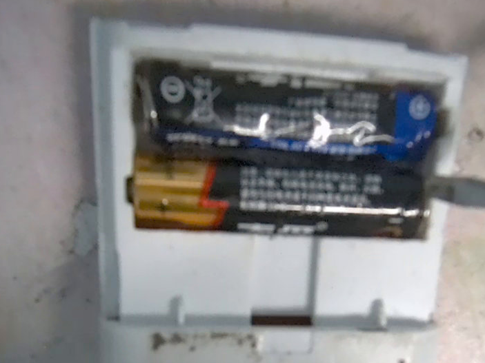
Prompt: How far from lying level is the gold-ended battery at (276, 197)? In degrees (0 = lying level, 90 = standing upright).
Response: 0°.

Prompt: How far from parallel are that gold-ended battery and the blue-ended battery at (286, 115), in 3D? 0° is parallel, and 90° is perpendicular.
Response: 2°.

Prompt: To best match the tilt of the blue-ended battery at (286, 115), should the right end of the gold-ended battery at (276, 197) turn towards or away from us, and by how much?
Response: 0°.

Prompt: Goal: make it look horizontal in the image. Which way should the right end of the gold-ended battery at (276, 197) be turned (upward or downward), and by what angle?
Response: Turn it 2° up.

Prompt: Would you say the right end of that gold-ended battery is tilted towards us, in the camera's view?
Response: No.

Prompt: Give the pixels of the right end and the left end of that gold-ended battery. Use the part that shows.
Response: (429, 202) and (126, 191)

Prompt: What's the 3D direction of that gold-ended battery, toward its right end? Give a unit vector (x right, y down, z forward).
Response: (0.99, 0.03, 0.11)

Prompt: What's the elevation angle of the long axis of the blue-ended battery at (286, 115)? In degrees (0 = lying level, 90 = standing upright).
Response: 0°.

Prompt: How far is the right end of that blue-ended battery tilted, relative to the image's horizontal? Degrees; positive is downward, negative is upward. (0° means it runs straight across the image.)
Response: 5

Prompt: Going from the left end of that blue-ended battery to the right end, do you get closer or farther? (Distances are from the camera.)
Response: Farther.

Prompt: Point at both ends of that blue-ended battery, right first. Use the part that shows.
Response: (438, 129) and (135, 100)

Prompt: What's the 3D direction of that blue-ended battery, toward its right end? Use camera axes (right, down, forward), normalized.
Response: (0.99, 0.06, 0.11)

